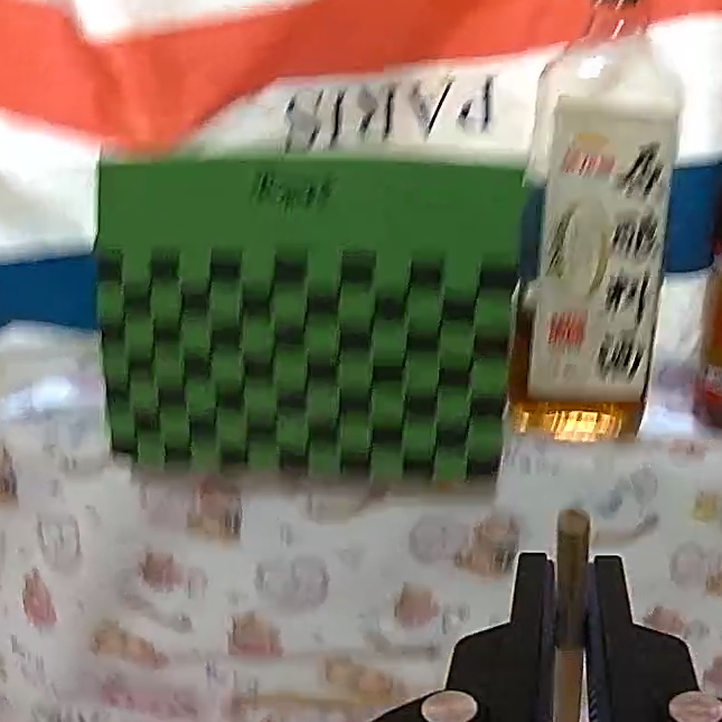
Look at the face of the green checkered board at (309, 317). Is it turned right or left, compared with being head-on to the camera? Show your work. Normal (right, down, forward): x=-0.10, y=0.30, z=-0.95
Result: left
